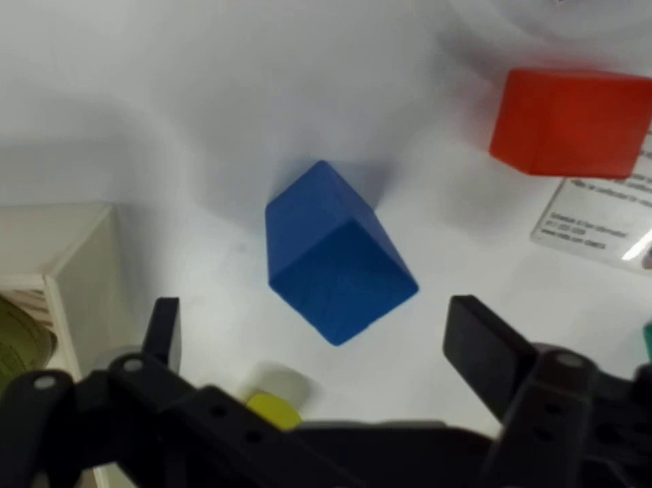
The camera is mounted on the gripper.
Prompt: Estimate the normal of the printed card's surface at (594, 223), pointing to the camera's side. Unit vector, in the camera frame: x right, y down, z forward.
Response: [0.09, 0.44, -0.89]

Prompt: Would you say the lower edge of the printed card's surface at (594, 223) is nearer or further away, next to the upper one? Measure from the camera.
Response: Further away

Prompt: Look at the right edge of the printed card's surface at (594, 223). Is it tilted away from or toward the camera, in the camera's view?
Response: Away

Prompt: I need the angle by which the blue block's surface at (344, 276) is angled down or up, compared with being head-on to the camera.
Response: 26 deg down

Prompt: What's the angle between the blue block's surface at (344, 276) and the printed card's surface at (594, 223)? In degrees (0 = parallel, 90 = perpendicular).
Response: 4 deg

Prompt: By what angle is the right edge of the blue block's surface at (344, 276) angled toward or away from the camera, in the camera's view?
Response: 7 deg away

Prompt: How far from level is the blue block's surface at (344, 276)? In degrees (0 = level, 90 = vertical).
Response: 4 deg

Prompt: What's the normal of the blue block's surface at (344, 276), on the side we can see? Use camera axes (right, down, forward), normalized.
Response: [0.08, 0.37, -0.92]

